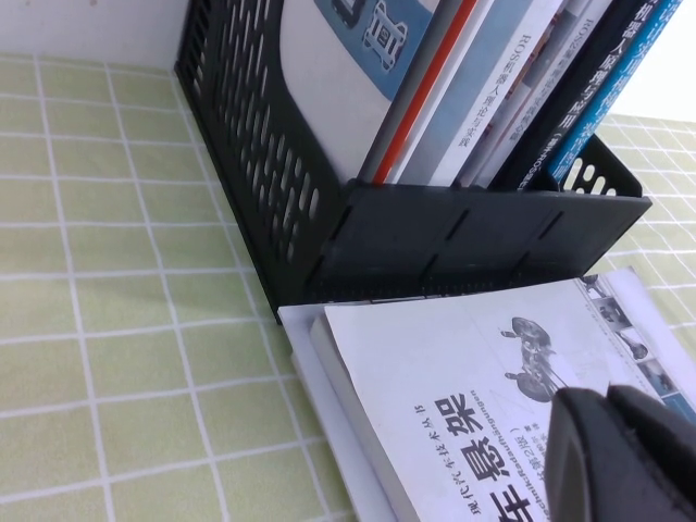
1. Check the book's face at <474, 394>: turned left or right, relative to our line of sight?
right
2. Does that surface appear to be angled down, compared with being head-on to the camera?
no
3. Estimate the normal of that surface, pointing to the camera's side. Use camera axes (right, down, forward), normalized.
[0.36, -0.67, -0.65]
